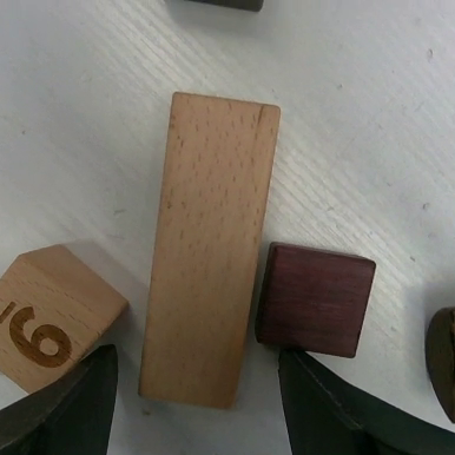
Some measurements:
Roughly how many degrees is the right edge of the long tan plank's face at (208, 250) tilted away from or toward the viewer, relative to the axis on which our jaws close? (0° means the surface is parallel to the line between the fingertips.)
1 deg toward.
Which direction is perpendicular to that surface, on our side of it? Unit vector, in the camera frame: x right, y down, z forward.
x=0.02, y=0.06, z=-1.00
